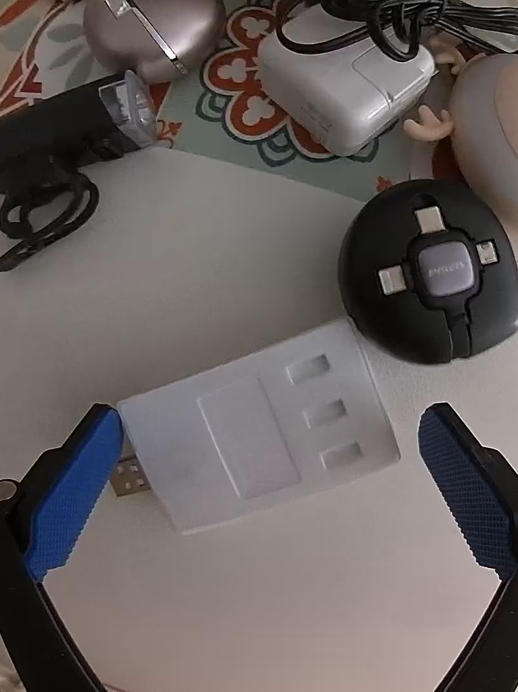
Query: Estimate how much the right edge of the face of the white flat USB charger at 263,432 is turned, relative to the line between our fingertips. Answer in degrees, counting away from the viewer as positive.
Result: -2
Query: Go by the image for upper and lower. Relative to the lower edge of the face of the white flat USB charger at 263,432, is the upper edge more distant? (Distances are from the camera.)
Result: Nope.
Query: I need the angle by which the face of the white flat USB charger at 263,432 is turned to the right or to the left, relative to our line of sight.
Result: To the left by 3 degrees.
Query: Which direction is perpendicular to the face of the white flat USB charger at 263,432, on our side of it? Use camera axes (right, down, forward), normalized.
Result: x=-0.06, y=0.12, z=-0.99
